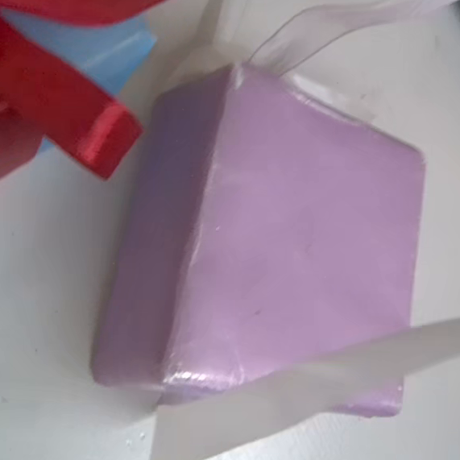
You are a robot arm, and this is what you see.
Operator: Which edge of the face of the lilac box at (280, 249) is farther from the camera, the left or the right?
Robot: the right edge
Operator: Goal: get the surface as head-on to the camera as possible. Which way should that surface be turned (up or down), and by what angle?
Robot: turn it down by 6 degrees
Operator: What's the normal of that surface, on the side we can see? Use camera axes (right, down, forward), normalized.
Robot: [0.48, -0.11, -0.87]
